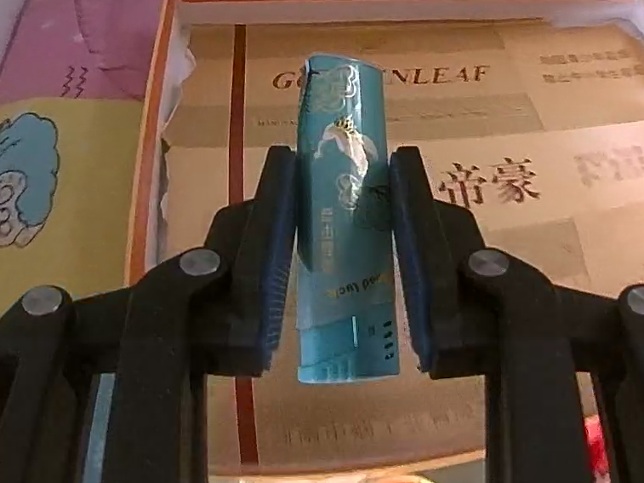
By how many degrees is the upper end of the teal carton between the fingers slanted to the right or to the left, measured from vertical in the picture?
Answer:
To the left by 1 degree
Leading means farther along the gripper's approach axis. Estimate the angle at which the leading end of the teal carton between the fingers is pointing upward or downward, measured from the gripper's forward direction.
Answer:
Upward by 43 degrees
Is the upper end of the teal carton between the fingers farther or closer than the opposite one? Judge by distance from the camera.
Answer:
Farther
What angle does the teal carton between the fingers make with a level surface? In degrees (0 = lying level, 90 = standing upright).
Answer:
13 degrees
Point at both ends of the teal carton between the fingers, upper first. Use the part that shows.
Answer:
column 343, row 54 and column 349, row 383
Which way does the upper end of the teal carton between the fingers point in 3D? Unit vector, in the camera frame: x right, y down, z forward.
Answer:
x=0.00, y=-0.99, z=0.15
